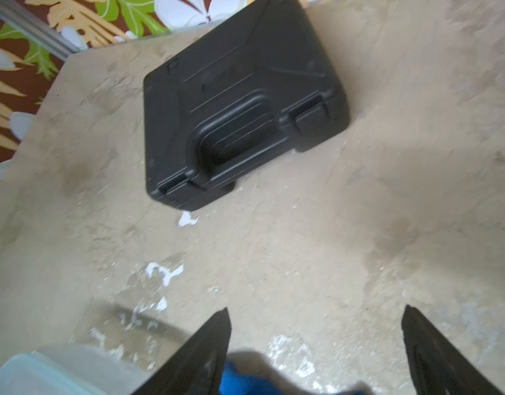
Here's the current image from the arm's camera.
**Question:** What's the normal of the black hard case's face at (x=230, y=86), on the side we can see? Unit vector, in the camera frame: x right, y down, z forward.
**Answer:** x=-0.53, y=-0.29, z=-0.79

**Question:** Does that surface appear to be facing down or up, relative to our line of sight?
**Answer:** Up

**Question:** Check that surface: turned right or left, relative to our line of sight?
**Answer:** Left

